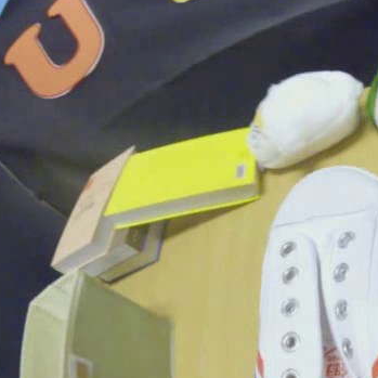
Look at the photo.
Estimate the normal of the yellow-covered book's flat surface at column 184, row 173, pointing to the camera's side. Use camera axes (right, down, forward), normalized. [-0.38, -0.69, -0.62]
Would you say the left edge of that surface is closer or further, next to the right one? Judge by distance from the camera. Further.
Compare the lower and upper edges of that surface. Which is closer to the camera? Lower.
